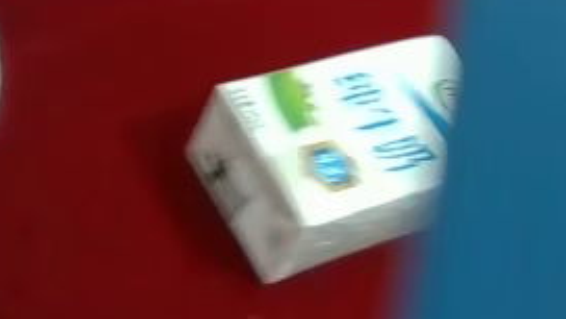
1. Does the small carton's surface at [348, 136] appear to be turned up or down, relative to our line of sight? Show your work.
Normal (right, down, forward): (0.33, -0.57, -0.75)
Result: Up.
